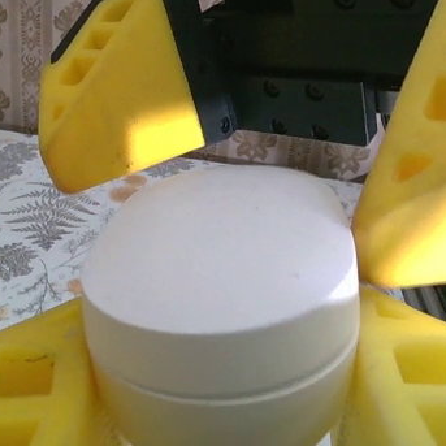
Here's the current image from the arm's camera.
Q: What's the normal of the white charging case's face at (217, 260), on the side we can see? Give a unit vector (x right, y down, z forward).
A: (-0.07, -0.83, -0.56)
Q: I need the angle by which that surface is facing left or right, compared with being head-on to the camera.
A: Left by 7°
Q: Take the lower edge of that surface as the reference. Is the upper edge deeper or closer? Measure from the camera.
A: Deeper
